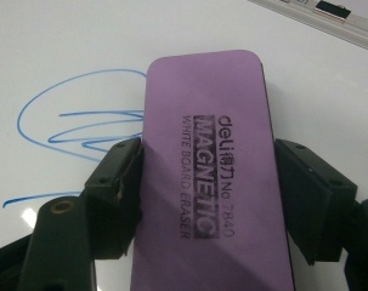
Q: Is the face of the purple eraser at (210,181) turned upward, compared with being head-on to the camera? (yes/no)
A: Yes.
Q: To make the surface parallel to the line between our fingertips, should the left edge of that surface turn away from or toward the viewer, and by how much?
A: Turn it toward the viewer by 7 deg.
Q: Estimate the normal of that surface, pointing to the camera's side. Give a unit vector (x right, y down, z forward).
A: x=-0.11, y=-0.34, z=-0.94
